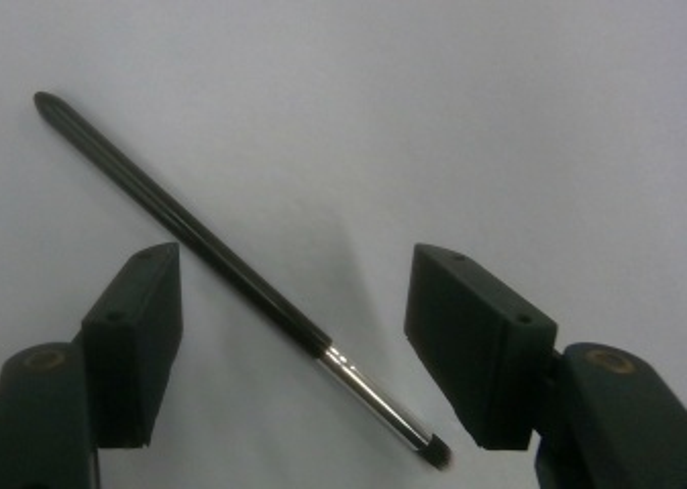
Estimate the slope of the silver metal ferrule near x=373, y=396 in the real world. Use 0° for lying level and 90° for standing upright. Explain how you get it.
Ends: left x=325, y=352; right x=426, y=446
Axis, right to left (right, down, forward): x=-0.70, y=-0.68, z=-0.20
Up: x=0.29, y=0.06, z=-0.96
Result: 3°
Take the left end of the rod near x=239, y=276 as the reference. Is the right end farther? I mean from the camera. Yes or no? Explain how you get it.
Ends: right x=448, y=463; left x=36, y=93
Axis, left to right (right, down, forward): x=0.69, y=0.67, z=0.28
Result: Yes
